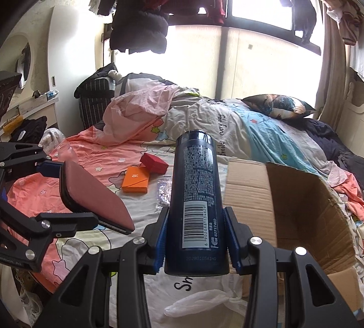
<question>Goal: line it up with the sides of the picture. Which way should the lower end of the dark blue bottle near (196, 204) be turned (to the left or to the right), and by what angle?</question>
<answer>Turn it 2° left</answer>
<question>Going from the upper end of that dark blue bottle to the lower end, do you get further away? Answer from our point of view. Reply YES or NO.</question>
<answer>NO</answer>
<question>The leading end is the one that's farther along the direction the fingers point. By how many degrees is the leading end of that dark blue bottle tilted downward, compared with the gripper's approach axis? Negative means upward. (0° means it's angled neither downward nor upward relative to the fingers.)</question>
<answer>-35</answer>
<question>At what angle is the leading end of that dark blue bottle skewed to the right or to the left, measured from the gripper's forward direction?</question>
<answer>3° left</answer>
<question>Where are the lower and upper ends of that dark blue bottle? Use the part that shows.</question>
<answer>(199, 277) and (193, 130)</answer>
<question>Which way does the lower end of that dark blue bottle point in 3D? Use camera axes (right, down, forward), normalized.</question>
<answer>(-0.02, 0.73, -0.69)</answer>
